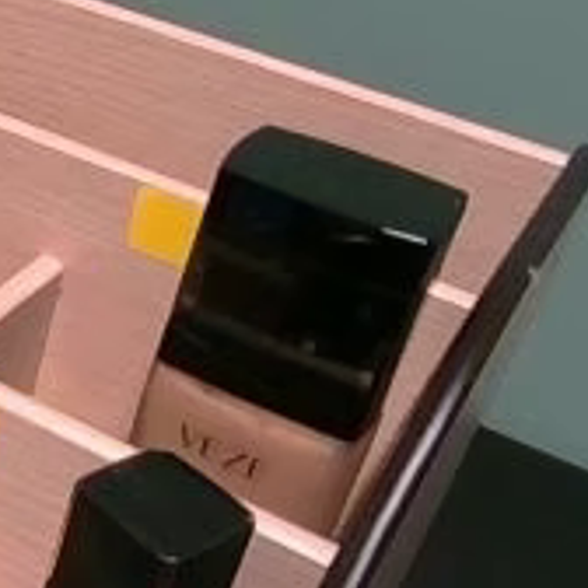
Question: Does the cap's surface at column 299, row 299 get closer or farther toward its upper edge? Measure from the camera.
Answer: Closer.

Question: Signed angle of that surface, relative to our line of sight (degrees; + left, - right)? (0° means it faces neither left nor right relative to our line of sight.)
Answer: 17

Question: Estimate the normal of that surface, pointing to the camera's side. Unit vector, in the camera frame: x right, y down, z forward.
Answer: x=-0.27, y=0.39, z=-0.88

